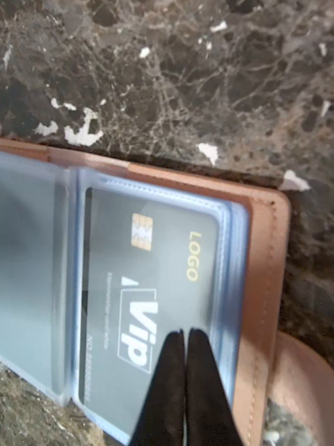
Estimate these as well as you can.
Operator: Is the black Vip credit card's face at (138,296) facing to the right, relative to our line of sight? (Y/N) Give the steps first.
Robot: Normal (right, down, forward): x=-0.51, y=0.25, z=-0.83
Result: N
